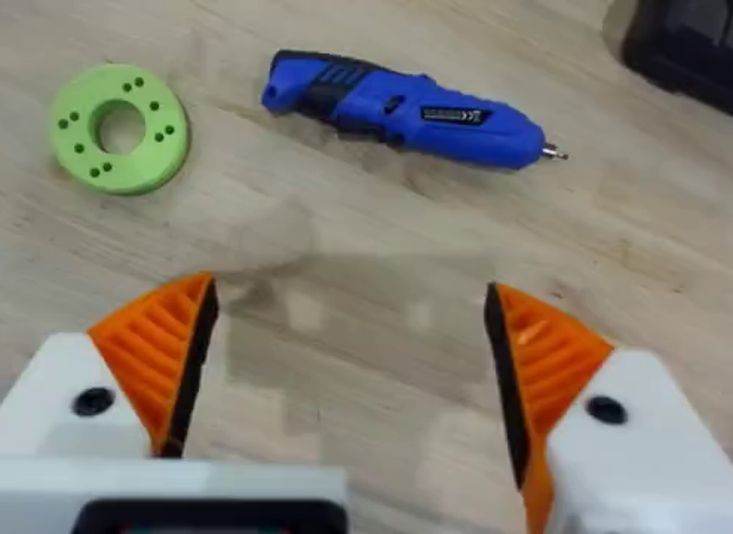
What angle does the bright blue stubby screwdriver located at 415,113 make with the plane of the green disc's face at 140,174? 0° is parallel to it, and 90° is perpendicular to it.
3°

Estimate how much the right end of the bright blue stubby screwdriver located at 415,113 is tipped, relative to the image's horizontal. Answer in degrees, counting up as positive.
-16

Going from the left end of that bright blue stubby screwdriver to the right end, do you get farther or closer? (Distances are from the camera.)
farther

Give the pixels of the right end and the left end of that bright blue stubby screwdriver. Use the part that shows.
567,157 and 268,70

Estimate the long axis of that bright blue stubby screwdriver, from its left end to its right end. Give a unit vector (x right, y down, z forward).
(0.96, 0.26, 0.12)

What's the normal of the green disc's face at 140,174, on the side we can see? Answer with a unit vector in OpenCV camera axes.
(0.18, -0.02, -0.98)

